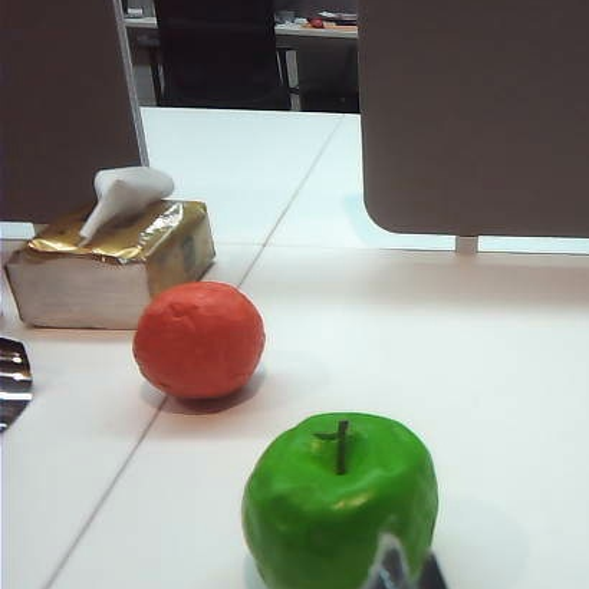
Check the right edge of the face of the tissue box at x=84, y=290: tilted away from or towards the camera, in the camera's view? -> towards
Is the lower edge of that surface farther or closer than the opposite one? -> farther
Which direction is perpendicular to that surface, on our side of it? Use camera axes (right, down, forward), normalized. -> (-0.20, 0.40, -0.89)
